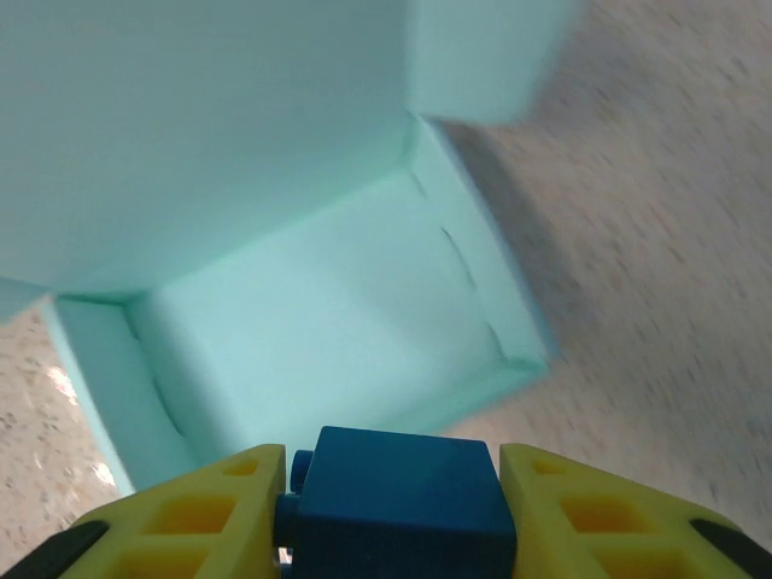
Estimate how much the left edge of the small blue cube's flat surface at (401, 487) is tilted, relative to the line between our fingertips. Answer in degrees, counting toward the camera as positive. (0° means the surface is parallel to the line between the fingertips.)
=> 6
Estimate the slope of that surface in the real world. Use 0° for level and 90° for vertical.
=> 67 degrees
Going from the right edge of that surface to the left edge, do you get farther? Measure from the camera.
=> no
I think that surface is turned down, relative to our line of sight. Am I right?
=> no
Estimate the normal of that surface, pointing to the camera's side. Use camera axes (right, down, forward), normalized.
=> [0.09, -0.95, -0.29]
